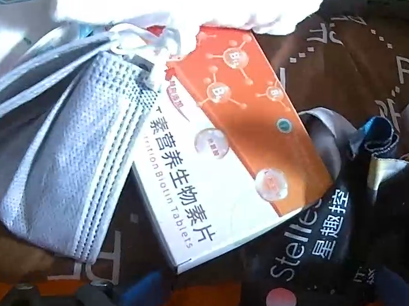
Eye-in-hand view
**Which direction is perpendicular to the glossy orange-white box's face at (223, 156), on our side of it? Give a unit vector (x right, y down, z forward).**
(0.13, -0.40, -0.91)

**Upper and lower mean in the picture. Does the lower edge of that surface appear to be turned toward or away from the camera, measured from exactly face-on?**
Toward

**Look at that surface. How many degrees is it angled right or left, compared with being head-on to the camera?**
11 deg right

